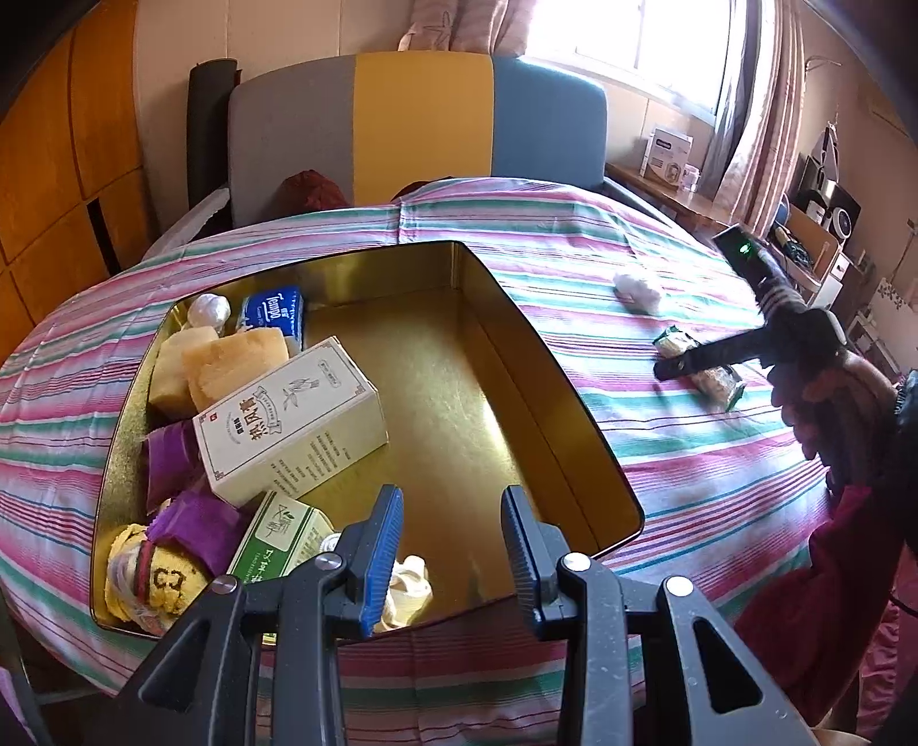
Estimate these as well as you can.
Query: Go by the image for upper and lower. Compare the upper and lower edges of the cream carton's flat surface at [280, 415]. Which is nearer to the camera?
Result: lower
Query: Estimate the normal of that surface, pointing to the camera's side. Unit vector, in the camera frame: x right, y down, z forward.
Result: x=0.04, y=-0.65, z=-0.76
